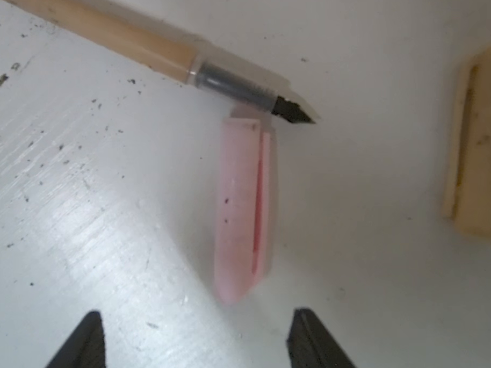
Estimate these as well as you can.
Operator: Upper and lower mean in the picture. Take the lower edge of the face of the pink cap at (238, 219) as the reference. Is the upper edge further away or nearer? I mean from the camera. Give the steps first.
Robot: Normal (right, down, forward): x=0.02, y=0.20, z=-0.98
Result: nearer
